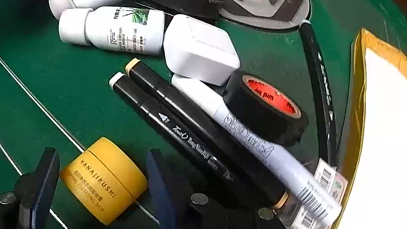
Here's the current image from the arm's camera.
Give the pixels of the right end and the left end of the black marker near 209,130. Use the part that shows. 285,202 and 127,63
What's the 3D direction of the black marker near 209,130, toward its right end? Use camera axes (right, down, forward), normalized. (0.77, 0.63, -0.09)
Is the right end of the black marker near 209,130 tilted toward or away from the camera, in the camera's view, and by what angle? Toward the camera by 2°
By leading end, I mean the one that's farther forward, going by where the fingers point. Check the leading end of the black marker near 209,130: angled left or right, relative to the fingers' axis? Left
